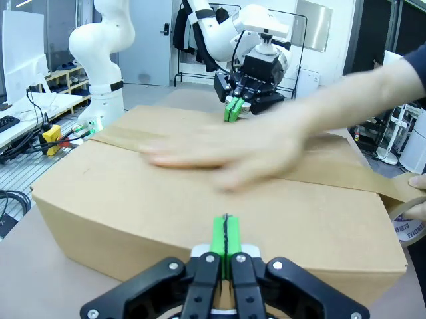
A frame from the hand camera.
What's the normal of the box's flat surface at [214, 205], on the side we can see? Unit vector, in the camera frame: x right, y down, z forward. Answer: (0.08, -0.84, -0.54)
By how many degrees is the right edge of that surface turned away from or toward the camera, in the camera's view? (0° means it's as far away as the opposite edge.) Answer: Away by 7 deg
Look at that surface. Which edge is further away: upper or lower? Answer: Upper
